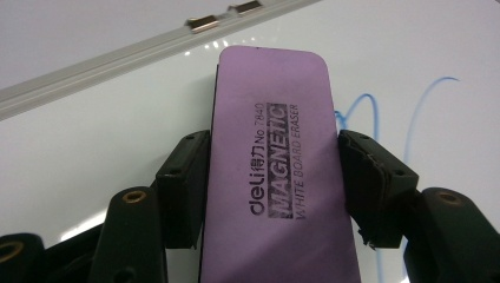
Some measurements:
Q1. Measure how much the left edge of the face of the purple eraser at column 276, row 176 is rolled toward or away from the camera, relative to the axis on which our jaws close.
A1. toward by 5°

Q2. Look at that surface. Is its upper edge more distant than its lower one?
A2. yes

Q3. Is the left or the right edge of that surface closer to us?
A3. left

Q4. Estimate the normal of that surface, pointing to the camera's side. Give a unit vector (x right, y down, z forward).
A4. x=0.08, y=-0.42, z=-0.90

